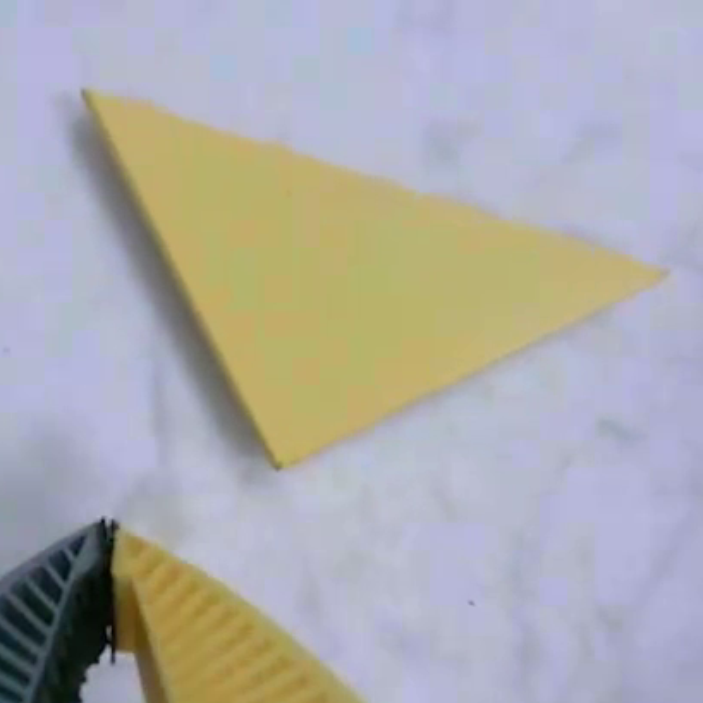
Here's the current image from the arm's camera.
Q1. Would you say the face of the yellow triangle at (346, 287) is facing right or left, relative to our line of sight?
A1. right

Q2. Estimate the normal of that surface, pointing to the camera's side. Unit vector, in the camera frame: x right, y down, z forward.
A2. (0.23, -0.03, -0.97)

